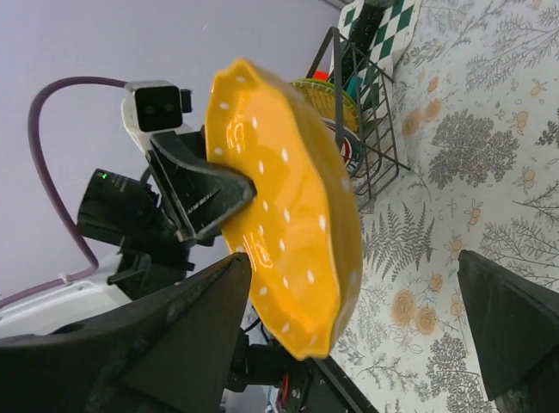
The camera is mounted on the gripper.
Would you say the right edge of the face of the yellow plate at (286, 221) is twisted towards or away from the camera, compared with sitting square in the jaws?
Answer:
Towards the camera
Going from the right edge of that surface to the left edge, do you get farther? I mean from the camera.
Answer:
Yes
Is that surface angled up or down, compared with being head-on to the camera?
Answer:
Down
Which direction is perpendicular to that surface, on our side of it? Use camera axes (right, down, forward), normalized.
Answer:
[-0.89, 0.24, -0.40]
